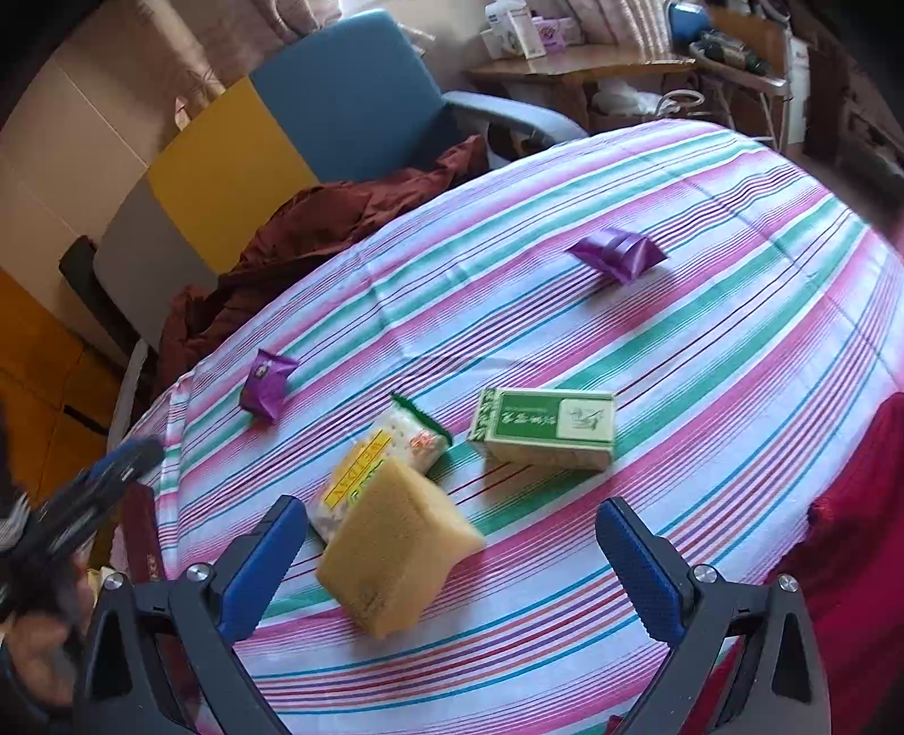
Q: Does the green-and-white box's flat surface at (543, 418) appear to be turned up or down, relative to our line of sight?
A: Up.
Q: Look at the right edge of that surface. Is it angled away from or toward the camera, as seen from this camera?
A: Toward.
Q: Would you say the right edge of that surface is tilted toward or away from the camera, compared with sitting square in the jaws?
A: Toward.
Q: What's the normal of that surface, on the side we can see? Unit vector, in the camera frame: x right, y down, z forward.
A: [-0.37, -0.53, -0.76]
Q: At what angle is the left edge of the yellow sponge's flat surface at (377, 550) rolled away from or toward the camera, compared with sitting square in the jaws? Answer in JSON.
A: {"direction": "away", "degrees": 27}
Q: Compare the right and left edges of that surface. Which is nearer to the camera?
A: Right.
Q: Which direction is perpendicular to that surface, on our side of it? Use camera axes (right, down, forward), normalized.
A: [-0.45, -0.35, -0.83]
